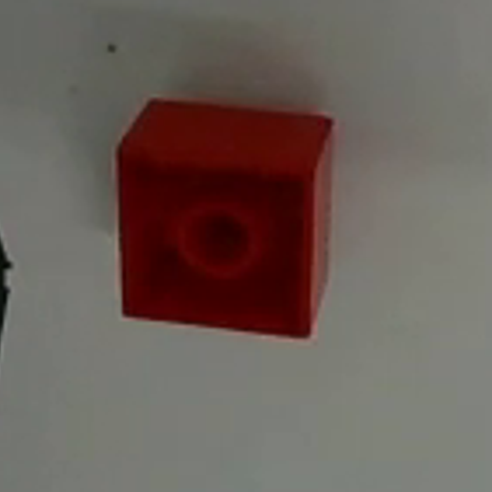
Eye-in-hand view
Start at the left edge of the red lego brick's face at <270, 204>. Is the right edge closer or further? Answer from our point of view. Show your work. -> Normal (right, down, forward): x=-0.23, y=0.48, z=-0.85
Result: closer
